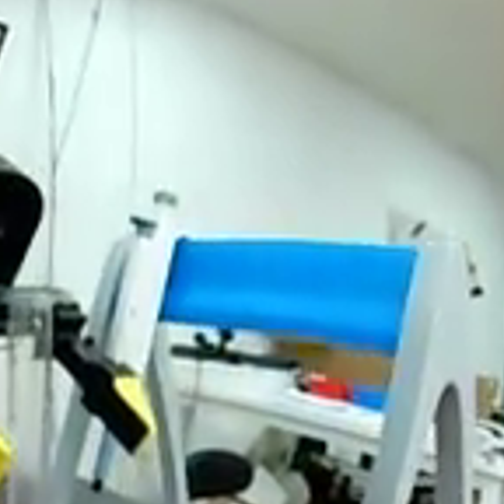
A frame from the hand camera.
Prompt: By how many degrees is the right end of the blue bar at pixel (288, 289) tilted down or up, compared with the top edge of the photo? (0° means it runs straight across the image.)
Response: 5 deg down

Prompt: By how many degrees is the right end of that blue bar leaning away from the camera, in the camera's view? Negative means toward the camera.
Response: -41

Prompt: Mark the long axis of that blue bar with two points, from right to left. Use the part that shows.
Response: (415, 305) and (160, 281)

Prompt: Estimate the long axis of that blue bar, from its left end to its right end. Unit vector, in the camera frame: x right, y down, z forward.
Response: x=0.74, y=-0.01, z=-0.67

